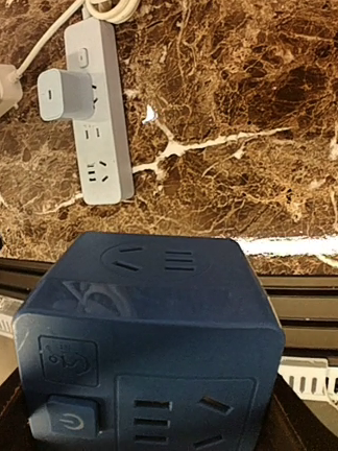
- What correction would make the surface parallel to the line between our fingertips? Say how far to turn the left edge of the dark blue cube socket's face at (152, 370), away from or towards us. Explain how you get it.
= Normal (right, down, forward): [0.00, 0.24, -0.97]
Line between the fingertips: [1.00, -0.01, 0.07]
Result: turn it towards us by 4°
